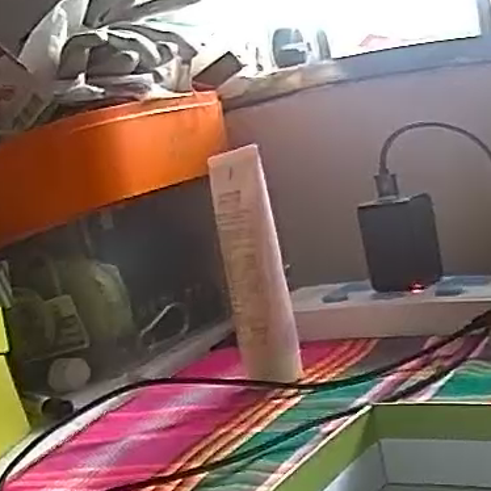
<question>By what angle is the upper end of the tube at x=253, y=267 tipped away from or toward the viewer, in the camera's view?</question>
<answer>3° toward</answer>
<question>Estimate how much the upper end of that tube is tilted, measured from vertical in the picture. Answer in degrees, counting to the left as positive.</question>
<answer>11</answer>
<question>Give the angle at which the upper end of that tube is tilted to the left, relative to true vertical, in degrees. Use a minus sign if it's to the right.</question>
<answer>-3</answer>
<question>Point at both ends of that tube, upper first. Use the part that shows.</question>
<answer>x=231, y=149 and x=276, y=386</answer>
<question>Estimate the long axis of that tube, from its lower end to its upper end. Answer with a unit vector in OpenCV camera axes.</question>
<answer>(-0.20, -0.98, -0.02)</answer>
